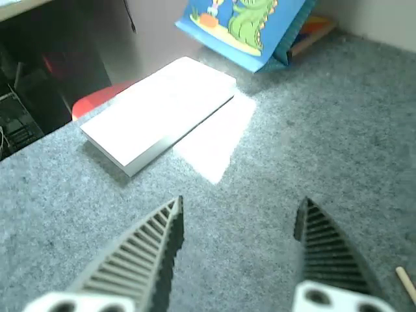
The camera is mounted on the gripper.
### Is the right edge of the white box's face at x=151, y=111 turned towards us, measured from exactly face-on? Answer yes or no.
yes

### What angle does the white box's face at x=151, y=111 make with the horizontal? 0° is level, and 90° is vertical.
1 deg

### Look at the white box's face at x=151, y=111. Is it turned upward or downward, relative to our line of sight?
upward

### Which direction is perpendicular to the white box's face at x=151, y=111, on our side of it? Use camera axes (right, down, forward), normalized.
(-0.11, -0.64, -0.76)

